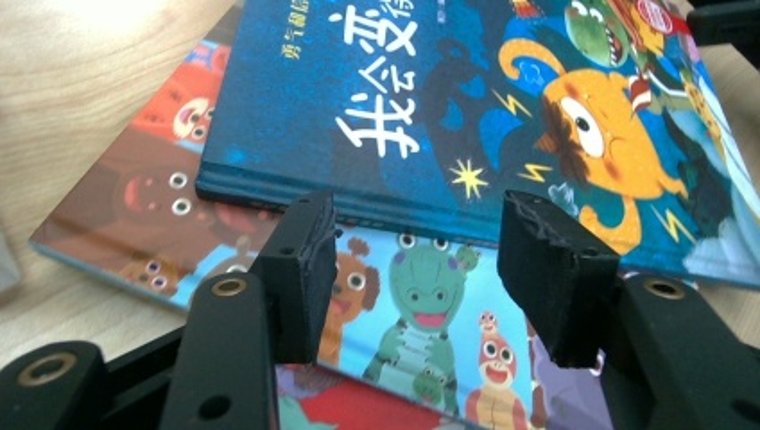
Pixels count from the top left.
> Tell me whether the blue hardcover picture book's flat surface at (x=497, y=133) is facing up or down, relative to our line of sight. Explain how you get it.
Normal (right, down, forward): x=0.30, y=-0.40, z=-0.87
Result: up
